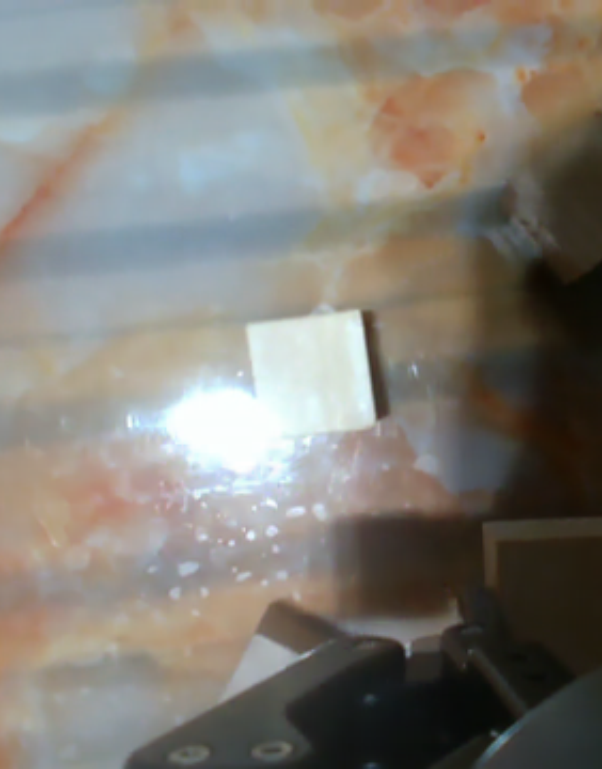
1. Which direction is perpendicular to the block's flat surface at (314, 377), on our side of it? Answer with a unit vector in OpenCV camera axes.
(-0.07, 0.00, -1.00)
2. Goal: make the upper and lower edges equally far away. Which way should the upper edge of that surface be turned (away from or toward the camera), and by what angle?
0°
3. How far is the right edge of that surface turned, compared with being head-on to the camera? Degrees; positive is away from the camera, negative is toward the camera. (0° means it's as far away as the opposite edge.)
-3
